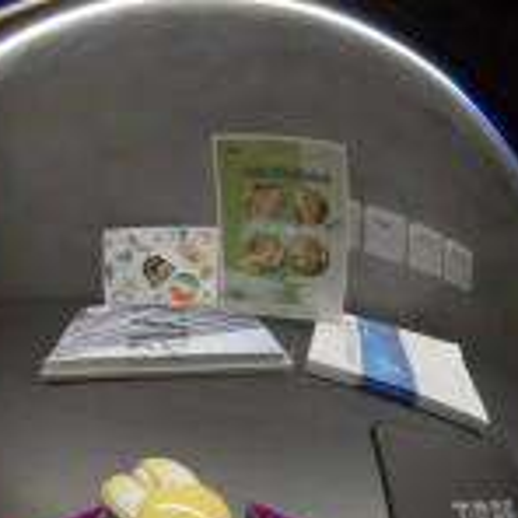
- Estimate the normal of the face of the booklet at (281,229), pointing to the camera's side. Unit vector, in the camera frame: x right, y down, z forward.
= (-0.03, 0.13, -0.99)
